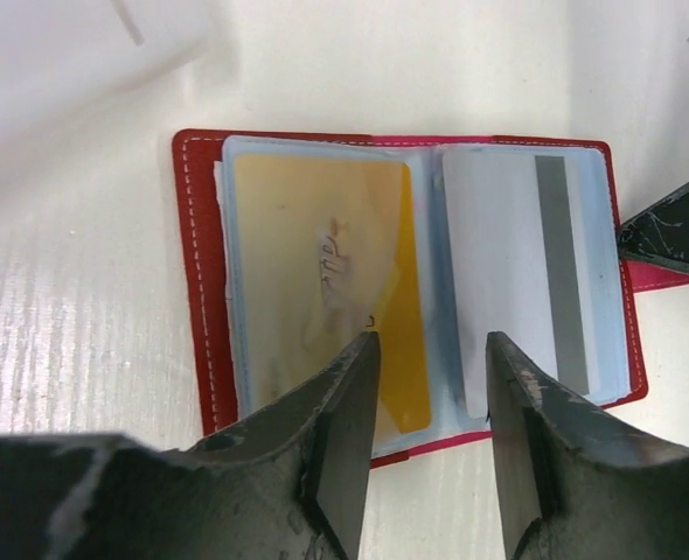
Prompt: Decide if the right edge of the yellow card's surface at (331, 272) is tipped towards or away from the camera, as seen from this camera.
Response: Away.

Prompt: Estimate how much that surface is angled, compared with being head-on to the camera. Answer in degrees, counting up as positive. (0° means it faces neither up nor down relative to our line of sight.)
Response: 4

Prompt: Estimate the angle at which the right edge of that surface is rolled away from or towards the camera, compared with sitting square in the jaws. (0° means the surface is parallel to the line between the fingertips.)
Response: 26° away.

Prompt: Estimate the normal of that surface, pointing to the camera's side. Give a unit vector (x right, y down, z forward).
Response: [0.28, -0.05, -0.96]

